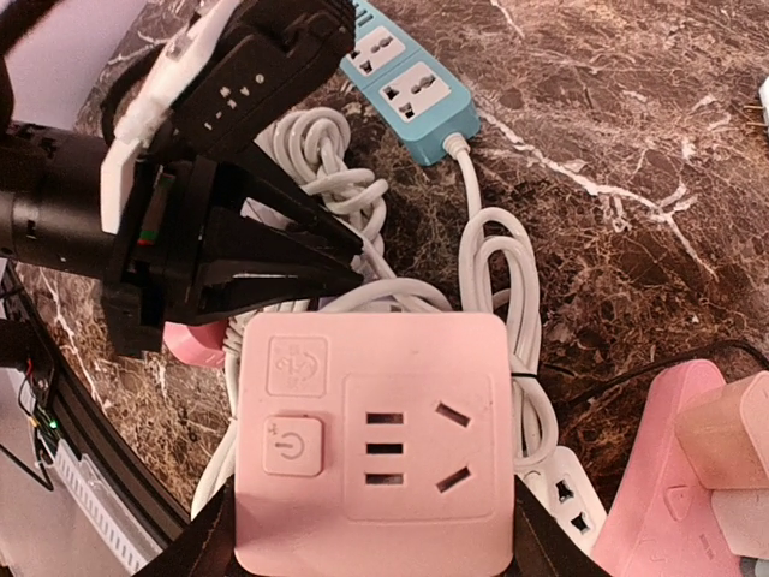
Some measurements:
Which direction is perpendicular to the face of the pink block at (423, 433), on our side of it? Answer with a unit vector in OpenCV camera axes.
(0.01, -0.30, -0.95)
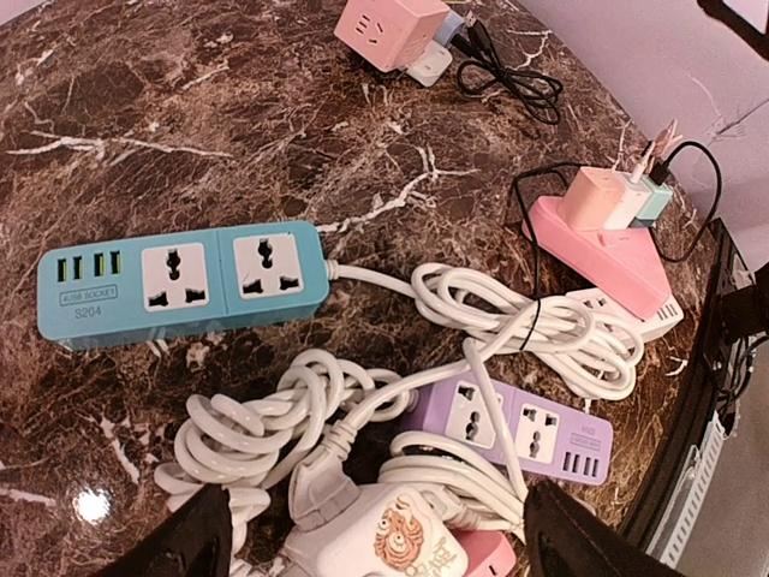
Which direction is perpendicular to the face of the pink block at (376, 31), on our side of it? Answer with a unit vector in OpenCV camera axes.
(-0.55, 0.62, -0.56)
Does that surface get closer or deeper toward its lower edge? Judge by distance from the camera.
deeper
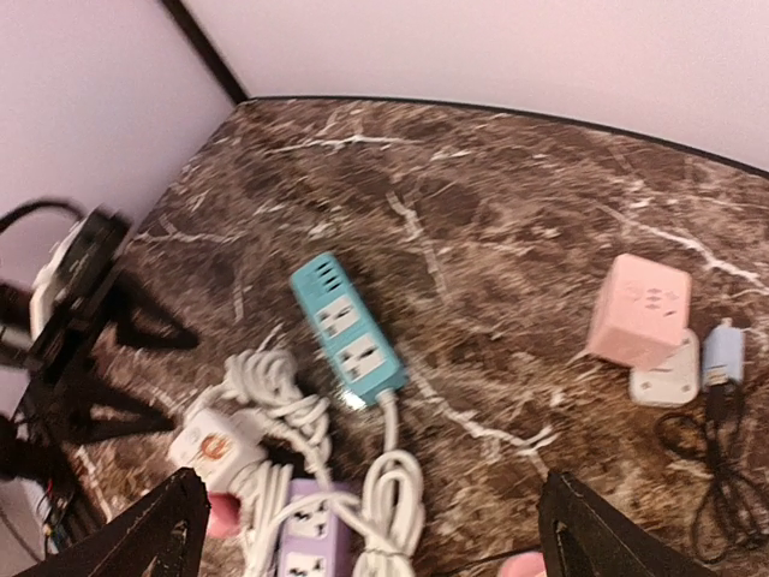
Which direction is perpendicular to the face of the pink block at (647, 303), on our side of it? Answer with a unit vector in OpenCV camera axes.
(-0.23, -0.45, -0.86)
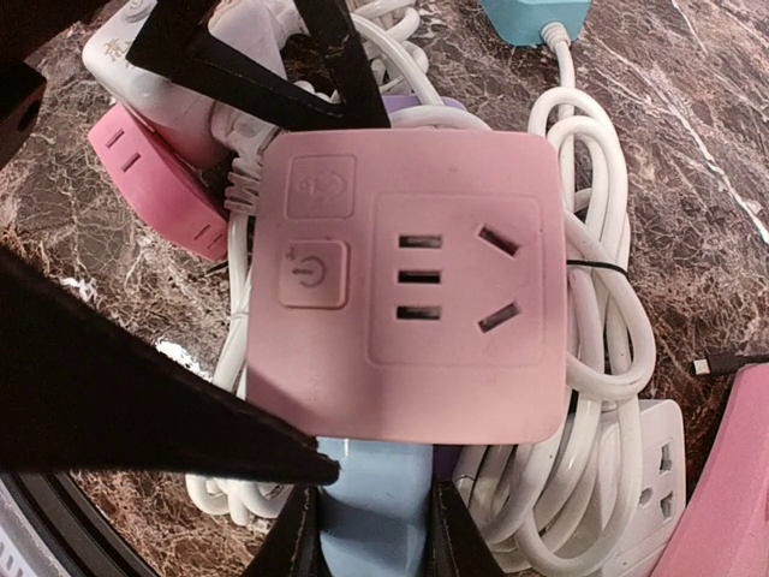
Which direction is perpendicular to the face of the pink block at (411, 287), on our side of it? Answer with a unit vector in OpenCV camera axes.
(-0.09, -0.15, -0.98)
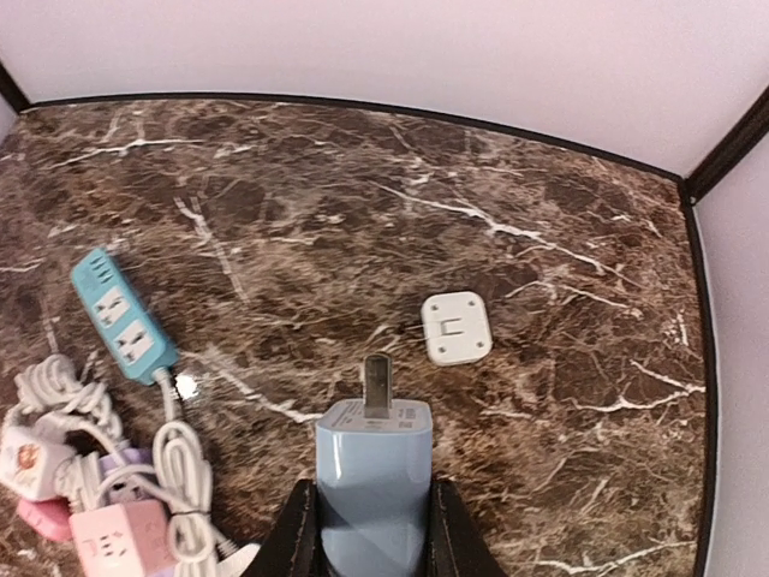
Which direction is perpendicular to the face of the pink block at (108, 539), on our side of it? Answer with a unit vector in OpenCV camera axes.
(0.01, -0.40, -0.91)
